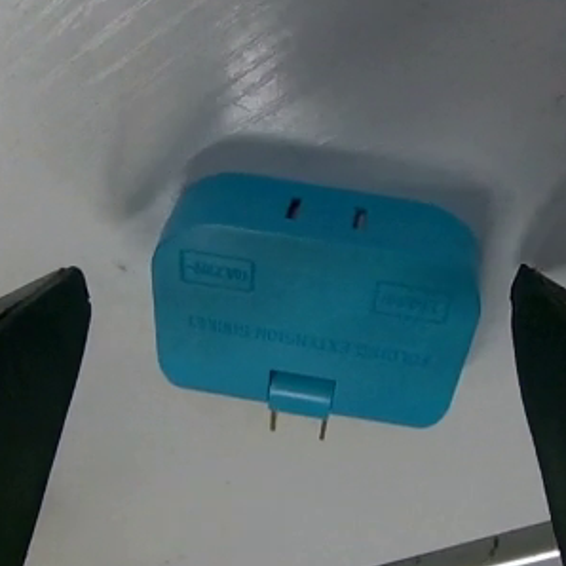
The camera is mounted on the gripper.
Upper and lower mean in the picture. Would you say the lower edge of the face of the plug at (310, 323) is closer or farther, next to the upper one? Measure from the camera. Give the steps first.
Normal (right, down, forward): [-0.17, 0.69, -0.70]
Result: Farther.
